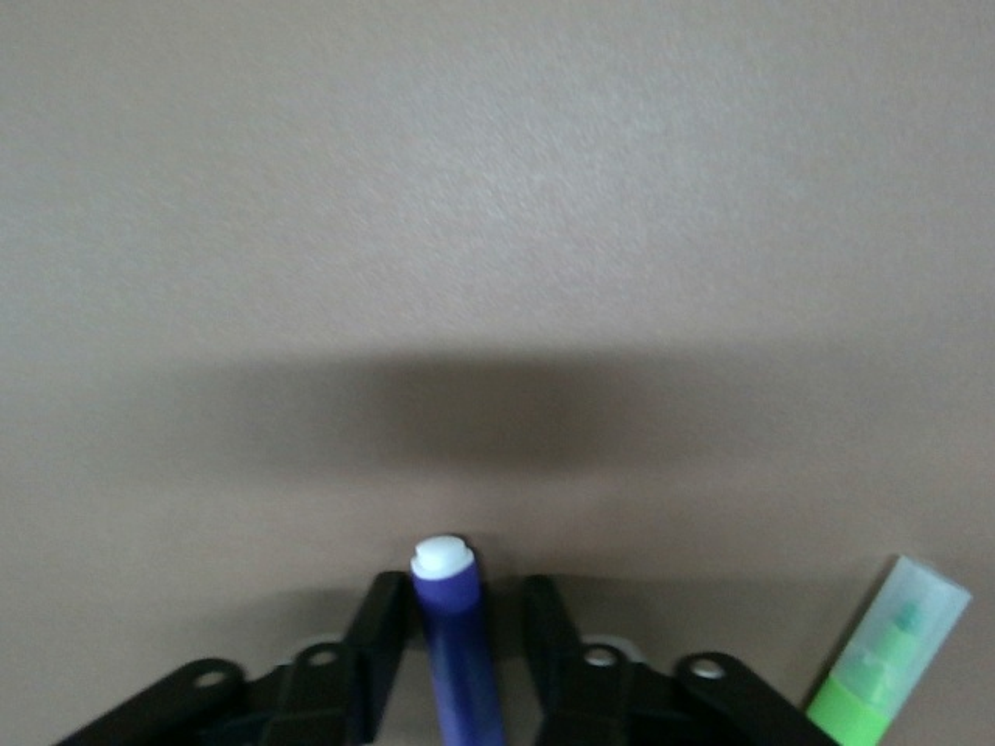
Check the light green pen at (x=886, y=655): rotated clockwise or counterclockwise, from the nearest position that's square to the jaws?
Clockwise
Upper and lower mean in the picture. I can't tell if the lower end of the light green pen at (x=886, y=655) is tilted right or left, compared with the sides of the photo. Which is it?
Left
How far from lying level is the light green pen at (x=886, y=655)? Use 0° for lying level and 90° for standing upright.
1 degree
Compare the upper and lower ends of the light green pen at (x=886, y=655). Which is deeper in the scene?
Lower
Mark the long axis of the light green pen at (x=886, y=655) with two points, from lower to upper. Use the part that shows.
(x=831, y=736) and (x=940, y=574)
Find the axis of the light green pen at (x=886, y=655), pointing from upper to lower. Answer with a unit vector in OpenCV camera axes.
(-0.45, 0.88, 0.14)
